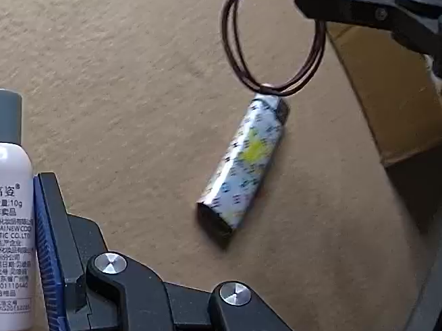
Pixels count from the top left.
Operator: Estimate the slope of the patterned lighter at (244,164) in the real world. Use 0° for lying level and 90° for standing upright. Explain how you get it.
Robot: Ends: lower (210,231); upper (272,94)
Axis, upper to lower (right, down, forward): [-0.38, 0.73, -0.57]
Up: [0.62, -0.25, -0.74]
Result: 0 degrees
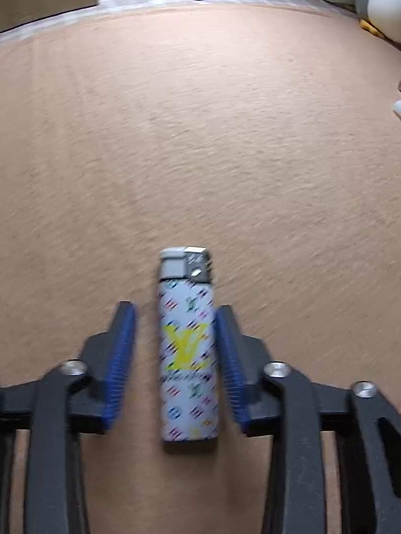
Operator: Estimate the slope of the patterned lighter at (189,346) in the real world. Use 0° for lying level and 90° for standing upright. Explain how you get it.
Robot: Ends: lower (194,444); upper (183,247)
Axis, upper to lower (right, down, forward): [0.07, 0.97, -0.24]
Up: [0.13, -0.31, -0.94]
Result: 4 degrees
